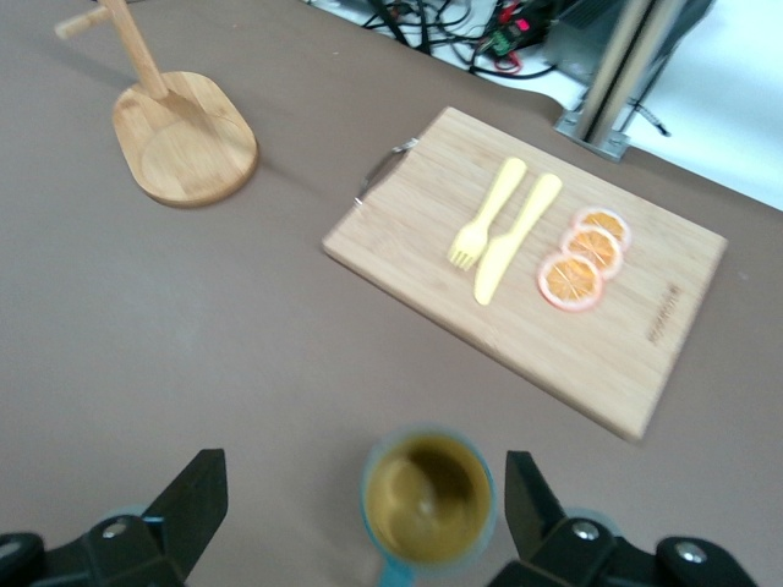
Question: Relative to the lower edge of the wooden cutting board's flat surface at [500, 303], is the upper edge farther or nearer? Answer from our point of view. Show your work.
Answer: Normal (right, down, forward): x=0.00, y=-0.46, z=-0.89
Result: Farther.

